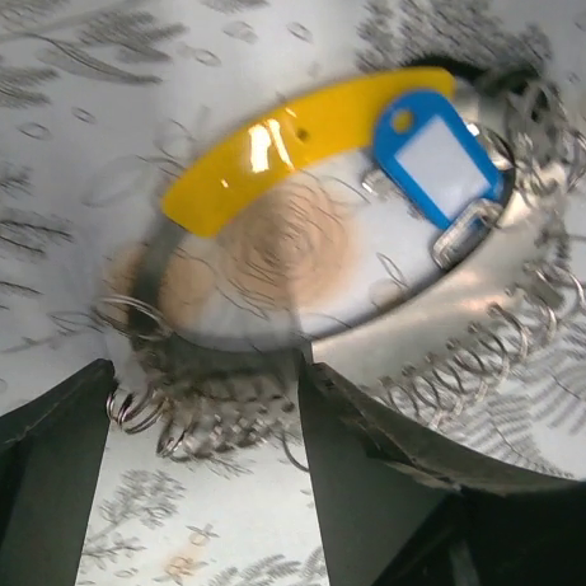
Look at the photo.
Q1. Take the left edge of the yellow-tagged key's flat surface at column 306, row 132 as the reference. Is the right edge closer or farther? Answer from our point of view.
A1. Farther

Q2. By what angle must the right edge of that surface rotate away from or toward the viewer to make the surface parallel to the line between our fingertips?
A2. Turn it 6 deg toward the viewer

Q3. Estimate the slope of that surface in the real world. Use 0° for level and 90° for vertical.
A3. 1 deg

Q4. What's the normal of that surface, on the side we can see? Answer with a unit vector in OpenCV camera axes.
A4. [0.25, 0.32, -0.91]

